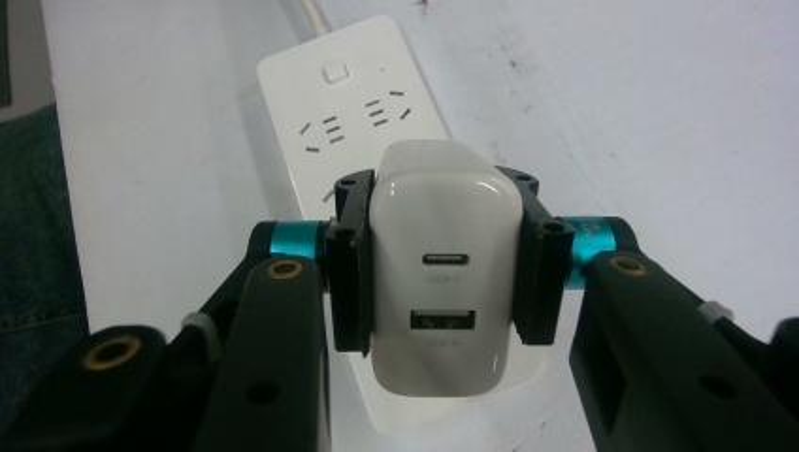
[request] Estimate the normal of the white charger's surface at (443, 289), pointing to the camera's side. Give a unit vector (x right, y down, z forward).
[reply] x=-0.02, y=0.27, z=-0.96
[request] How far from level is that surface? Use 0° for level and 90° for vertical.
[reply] 30 degrees
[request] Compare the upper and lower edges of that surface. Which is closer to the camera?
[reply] Upper
